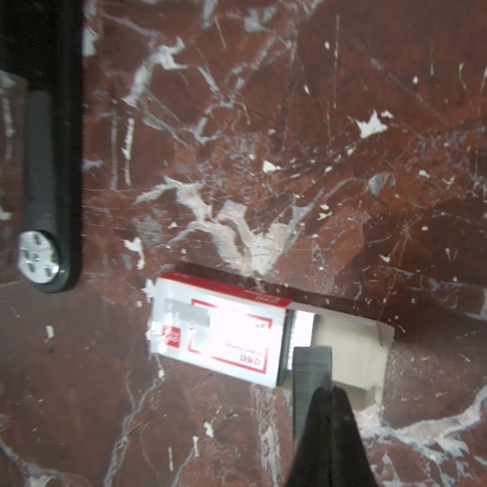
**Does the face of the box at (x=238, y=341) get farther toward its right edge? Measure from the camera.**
Nope

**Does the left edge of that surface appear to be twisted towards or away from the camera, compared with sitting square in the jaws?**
Away from the camera

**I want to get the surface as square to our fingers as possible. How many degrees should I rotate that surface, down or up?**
Turn it down by 20 degrees

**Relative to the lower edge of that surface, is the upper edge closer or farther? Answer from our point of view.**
Closer

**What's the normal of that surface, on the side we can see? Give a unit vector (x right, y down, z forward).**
x=-0.45, y=0.12, z=-0.89

